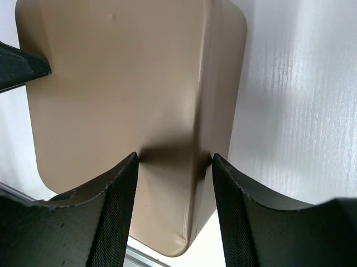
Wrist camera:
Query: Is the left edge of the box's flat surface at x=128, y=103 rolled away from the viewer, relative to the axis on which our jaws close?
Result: yes
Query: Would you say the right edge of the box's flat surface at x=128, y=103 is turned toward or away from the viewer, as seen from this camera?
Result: toward
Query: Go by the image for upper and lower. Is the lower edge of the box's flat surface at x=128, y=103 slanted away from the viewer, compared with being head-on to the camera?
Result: yes
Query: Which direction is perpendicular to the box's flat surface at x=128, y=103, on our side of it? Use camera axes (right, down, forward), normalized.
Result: [-0.49, 0.23, -0.84]
